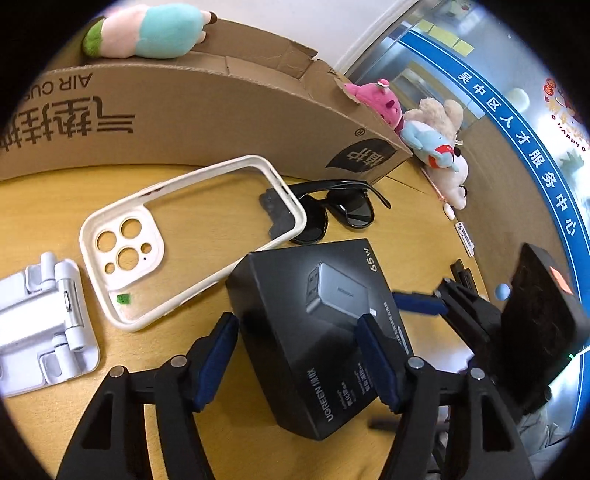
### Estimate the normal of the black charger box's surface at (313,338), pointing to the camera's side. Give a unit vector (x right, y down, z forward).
[0.51, -0.46, -0.73]

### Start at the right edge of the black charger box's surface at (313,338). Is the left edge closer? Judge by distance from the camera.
yes

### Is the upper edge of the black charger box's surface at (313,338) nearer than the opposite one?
no

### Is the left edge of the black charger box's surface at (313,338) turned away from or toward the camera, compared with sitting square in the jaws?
toward the camera

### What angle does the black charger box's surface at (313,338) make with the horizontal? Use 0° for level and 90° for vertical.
1°

